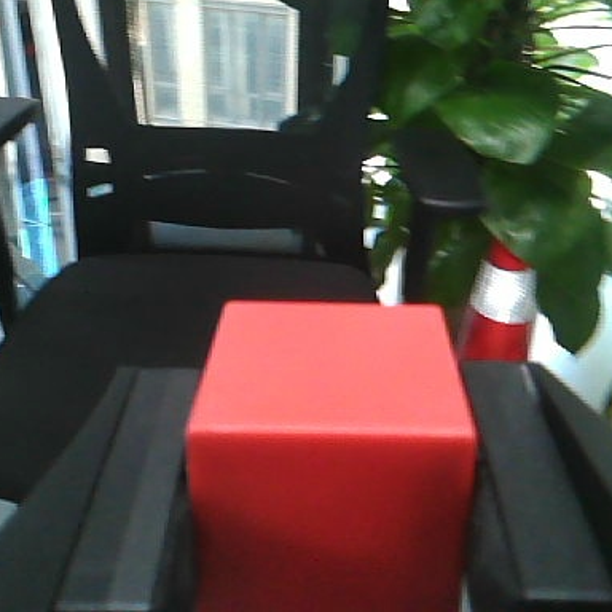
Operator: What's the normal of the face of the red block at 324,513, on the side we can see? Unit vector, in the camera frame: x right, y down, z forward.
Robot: (0.01, 0.48, -0.88)
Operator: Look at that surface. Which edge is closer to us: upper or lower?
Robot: The upper edge
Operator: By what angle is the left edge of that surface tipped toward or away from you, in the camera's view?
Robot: Toward me by 2 degrees
